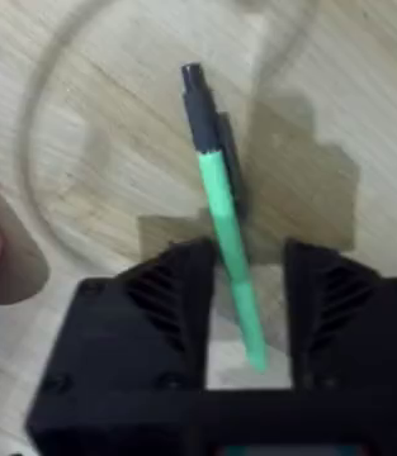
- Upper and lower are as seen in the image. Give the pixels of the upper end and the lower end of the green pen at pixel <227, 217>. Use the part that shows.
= <195, 63> and <259, 370>
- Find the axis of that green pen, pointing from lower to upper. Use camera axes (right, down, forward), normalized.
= (-0.21, -0.89, -0.40)
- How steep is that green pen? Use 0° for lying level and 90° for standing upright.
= 0°
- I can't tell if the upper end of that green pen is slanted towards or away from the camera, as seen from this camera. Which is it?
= towards
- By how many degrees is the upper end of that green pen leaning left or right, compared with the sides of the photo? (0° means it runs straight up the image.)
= 12° left
